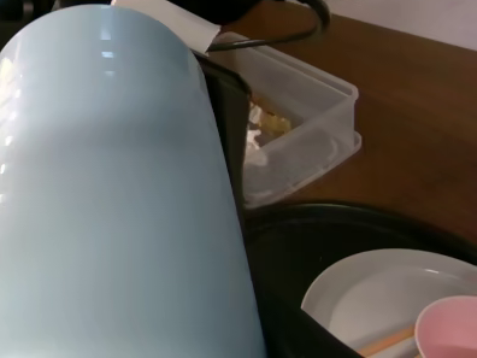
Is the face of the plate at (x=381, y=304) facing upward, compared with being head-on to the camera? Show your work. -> Normal (right, down, forward): (-0.23, -0.65, -0.73)
Result: yes
